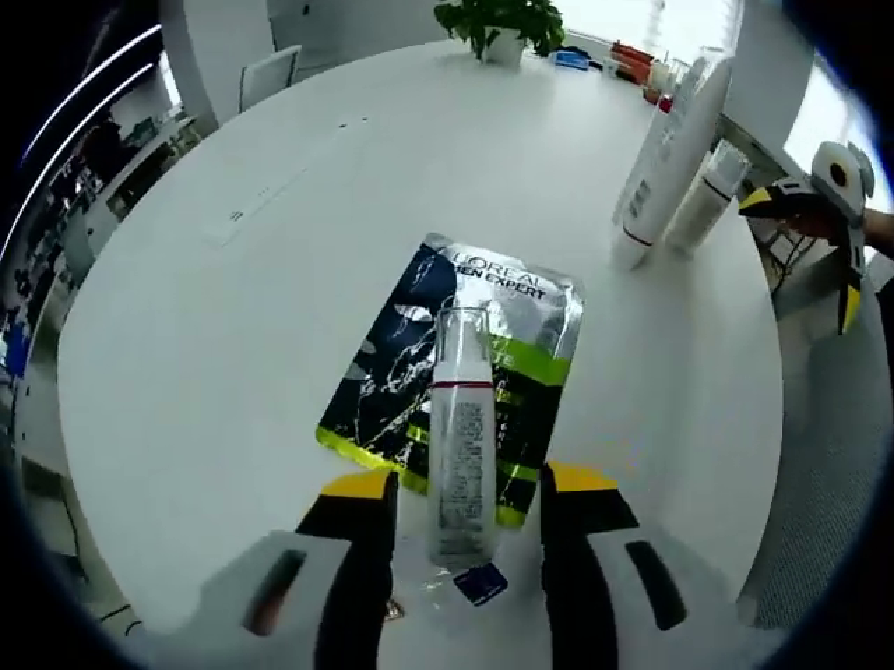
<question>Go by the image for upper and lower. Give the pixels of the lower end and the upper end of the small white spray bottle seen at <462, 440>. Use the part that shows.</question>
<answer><462, 570> and <462, 307></answer>
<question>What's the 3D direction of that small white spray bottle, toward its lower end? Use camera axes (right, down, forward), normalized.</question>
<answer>x=-0.01, y=0.89, z=-0.45</answer>
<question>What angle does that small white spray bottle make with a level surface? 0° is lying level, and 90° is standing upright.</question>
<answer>1°.</answer>
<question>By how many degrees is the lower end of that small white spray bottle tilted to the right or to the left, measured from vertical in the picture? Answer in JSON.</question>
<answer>{"direction": "none", "degrees": 0}</answer>
